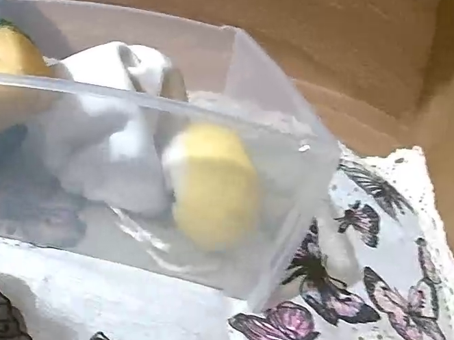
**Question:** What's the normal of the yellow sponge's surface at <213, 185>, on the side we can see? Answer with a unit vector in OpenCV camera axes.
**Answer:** [0.07, 0.55, -0.83]

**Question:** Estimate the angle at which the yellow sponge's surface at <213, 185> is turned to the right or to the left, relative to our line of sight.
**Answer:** to the right by 2°

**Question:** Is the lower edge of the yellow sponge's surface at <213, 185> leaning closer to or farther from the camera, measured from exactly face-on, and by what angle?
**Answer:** farther from the camera by 36°

